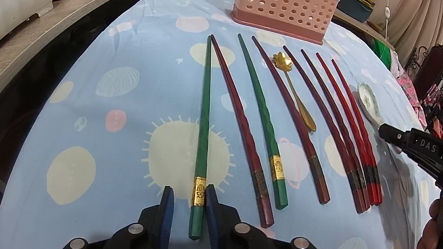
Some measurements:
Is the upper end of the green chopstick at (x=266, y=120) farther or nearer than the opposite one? Farther
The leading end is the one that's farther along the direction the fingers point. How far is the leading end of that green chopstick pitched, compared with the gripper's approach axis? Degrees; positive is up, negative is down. 42
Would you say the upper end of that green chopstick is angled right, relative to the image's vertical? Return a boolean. False
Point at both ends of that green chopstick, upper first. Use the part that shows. (x=239, y=34) and (x=281, y=209)
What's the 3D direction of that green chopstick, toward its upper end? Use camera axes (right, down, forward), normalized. (-0.06, -0.79, 0.61)
